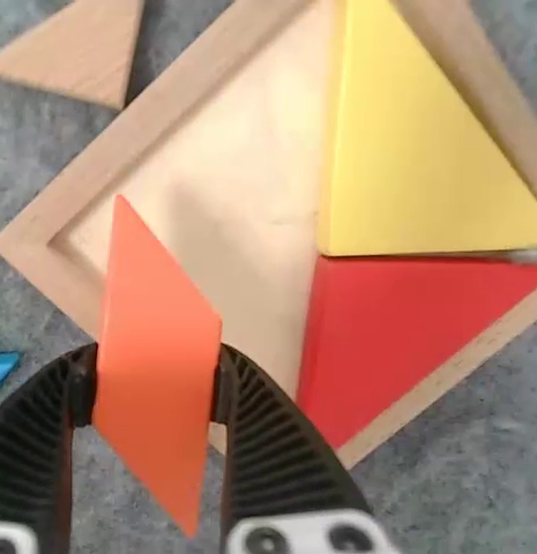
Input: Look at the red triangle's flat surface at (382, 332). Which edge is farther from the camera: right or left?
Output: the right edge
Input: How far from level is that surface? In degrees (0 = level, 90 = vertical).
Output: 2 deg
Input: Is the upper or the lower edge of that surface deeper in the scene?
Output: the lower edge
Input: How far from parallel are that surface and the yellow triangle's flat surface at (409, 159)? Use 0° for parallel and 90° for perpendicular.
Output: 1 deg
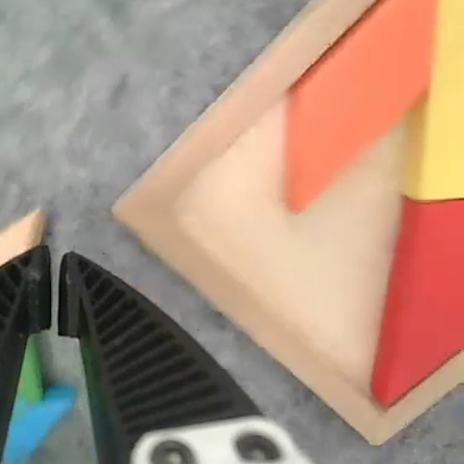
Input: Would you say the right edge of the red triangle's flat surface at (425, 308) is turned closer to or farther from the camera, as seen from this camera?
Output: farther from the camera
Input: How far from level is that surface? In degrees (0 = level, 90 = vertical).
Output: 2 deg
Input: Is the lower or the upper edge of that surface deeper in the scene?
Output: the lower edge
